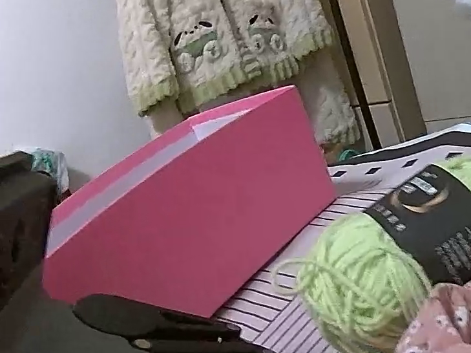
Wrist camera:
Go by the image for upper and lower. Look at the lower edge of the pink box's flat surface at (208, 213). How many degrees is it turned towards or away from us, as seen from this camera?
0 degrees
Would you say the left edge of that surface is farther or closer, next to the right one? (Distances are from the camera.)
closer
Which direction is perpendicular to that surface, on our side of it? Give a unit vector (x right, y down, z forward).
(0.55, -0.05, -0.84)
